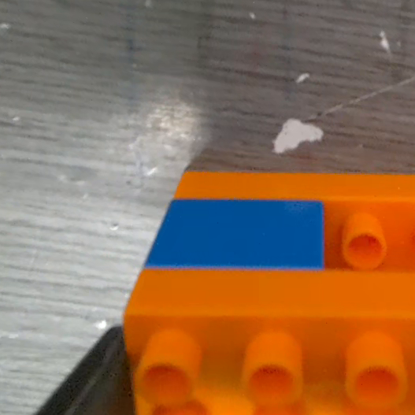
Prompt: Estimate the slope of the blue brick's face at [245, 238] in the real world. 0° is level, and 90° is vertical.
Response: 86 degrees

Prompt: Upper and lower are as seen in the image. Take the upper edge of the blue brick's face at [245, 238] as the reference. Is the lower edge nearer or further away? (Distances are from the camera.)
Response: nearer

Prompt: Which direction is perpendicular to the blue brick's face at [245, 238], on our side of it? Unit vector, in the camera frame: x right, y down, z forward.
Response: x=-0.07, y=-0.78, z=-0.62

